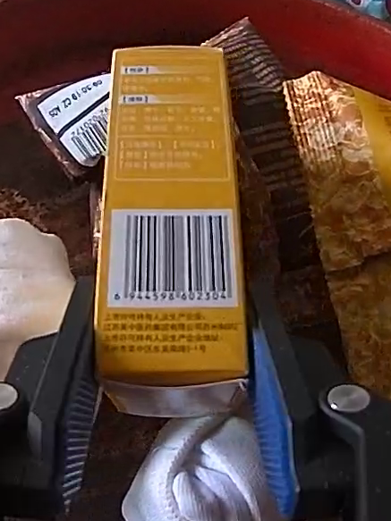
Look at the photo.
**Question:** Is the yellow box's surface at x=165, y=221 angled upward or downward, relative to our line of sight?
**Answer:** up

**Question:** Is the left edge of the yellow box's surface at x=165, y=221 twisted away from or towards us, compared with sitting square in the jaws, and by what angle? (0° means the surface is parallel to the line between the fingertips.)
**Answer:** away by 3°

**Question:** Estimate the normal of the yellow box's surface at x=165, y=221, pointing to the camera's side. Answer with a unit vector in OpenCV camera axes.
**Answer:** [0.01, -0.40, -0.92]

